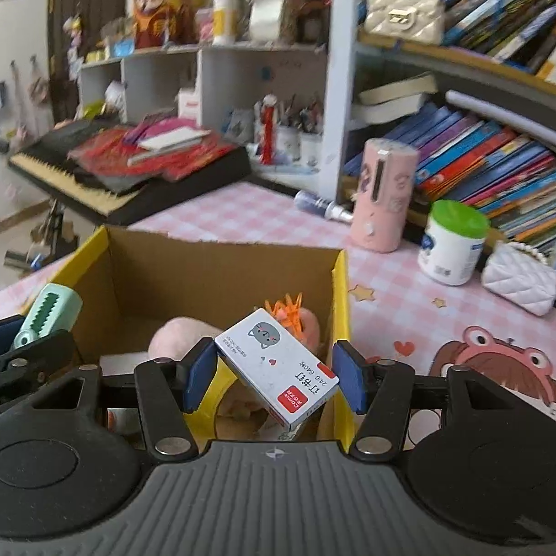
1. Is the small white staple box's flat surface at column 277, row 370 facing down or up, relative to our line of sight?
Up.
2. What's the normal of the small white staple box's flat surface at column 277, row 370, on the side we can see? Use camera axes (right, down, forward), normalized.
x=0.05, y=-0.65, z=-0.76
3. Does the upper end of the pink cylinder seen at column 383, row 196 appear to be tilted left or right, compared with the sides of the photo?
Right.
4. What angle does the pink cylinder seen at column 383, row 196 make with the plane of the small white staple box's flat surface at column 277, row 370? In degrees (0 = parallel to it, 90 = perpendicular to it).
77°.
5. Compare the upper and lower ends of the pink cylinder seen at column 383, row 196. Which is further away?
The lower end.
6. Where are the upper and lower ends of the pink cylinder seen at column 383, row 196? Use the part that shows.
column 393, row 141 and column 372, row 251
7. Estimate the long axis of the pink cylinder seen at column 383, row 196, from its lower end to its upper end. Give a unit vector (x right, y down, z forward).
x=0.05, y=-0.80, z=-0.60
